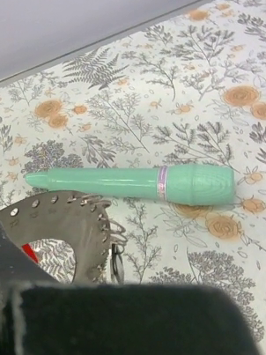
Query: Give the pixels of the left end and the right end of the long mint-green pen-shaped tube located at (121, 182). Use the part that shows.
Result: (25, 178) and (234, 187)
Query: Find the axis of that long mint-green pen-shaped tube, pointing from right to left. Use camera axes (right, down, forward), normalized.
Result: [-0.96, -0.04, 0.28]
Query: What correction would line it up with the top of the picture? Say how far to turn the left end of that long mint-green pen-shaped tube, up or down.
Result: turn it down by 3 deg
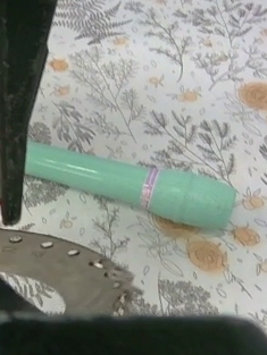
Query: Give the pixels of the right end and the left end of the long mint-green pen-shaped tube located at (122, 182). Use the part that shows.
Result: (232, 211) and (24, 157)
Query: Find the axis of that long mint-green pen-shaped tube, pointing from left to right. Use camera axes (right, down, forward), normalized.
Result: [0.95, 0.25, -0.19]
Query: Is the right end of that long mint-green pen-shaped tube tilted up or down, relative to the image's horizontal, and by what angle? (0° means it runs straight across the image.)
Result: down by 15 deg
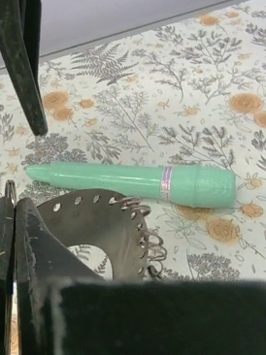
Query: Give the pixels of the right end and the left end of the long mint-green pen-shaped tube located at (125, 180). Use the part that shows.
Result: (235, 191) and (26, 170)
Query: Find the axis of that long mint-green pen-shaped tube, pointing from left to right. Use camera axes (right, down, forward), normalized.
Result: [0.96, 0.09, -0.27]
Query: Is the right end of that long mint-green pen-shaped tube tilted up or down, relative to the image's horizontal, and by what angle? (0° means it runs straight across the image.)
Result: down by 6 deg
